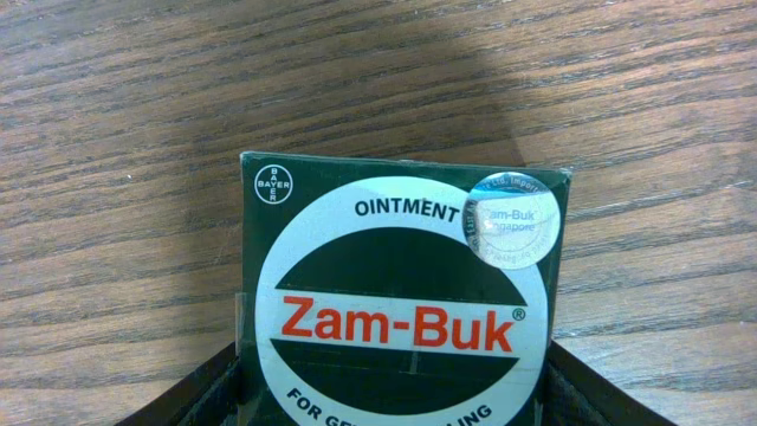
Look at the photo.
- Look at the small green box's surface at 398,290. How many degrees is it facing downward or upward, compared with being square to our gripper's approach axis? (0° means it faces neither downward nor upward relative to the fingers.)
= 23° upward.
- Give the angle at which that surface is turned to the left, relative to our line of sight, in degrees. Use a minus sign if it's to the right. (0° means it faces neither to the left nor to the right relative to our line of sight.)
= 1
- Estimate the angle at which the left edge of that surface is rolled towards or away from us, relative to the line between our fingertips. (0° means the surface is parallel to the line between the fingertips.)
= 3° away from us.
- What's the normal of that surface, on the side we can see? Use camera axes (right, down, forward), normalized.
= (-0.06, 0.05, -1.00)
